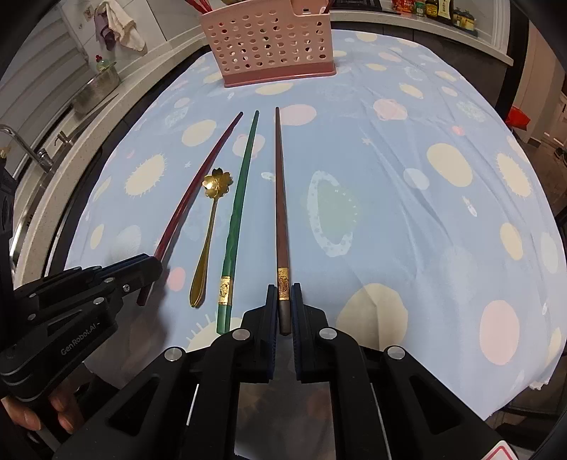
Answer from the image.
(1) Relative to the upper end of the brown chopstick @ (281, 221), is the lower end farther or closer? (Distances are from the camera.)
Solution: closer
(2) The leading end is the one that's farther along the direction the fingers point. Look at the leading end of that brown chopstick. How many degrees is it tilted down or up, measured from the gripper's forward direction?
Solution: 45 degrees up
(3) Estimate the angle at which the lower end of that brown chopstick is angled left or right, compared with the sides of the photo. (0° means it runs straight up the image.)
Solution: 2 degrees right
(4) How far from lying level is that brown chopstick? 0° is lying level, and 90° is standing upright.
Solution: 4 degrees
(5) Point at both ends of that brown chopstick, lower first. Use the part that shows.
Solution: (285, 336) and (277, 107)
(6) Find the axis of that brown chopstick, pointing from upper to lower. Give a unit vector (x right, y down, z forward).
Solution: (0.04, 0.85, -0.53)
